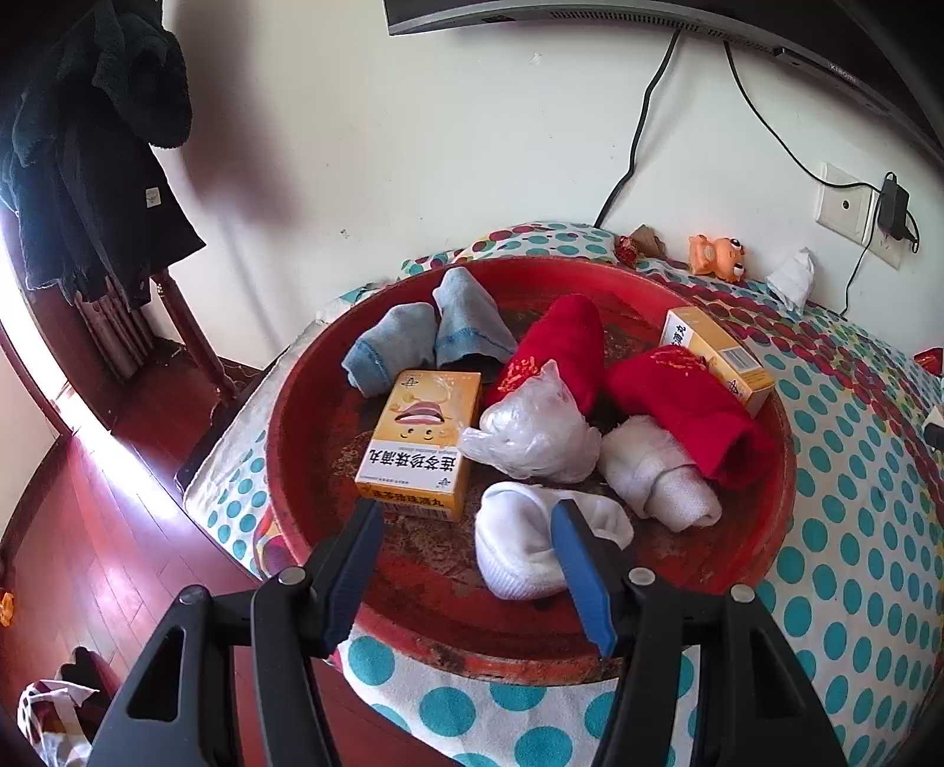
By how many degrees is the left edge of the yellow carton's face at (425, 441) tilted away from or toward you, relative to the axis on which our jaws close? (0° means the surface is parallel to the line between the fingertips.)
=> 6° away from me
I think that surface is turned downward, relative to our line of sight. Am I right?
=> no
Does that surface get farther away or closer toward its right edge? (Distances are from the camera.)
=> closer
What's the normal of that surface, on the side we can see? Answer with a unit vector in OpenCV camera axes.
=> [-0.08, -0.74, -0.67]
